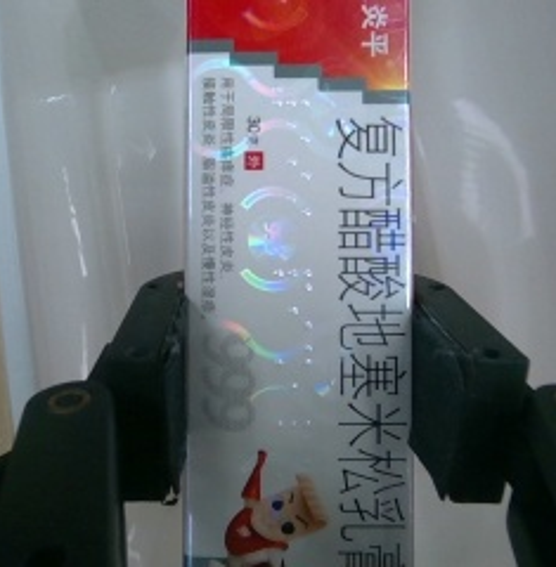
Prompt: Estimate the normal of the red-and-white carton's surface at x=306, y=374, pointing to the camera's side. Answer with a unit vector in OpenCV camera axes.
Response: x=0.05, y=-0.07, z=-1.00

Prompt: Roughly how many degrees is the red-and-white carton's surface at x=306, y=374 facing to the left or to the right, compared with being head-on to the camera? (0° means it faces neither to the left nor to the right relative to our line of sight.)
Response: 6 degrees to the right

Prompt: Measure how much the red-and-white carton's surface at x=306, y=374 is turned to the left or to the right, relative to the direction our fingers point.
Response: 1 degree to the left

